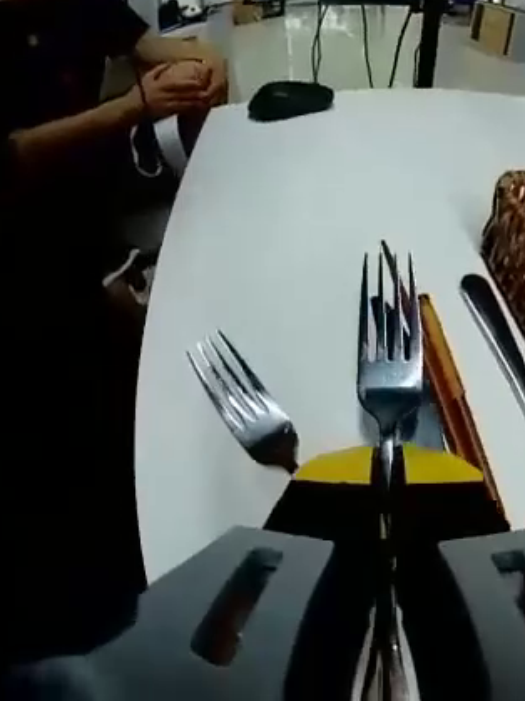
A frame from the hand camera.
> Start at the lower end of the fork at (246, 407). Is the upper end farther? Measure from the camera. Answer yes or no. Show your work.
Ends: upper (201, 341); lower (295, 470)
Axis, lower to upper (right, down, forward): x=-0.54, y=-0.67, z=0.51
Result: Yes.
